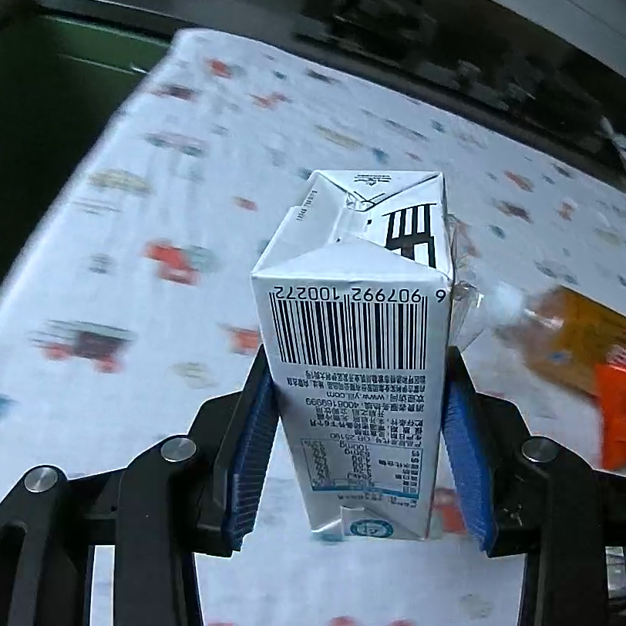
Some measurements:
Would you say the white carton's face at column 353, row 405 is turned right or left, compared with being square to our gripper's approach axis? left
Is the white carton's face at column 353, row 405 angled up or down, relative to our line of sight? down
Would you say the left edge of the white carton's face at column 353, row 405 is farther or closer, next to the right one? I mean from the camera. farther
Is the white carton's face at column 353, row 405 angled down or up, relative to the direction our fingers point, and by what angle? down by 12 deg
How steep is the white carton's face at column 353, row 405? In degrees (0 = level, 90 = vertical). 80 deg
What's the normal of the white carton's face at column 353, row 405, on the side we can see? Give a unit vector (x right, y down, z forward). (-0.22, 0.58, -0.78)
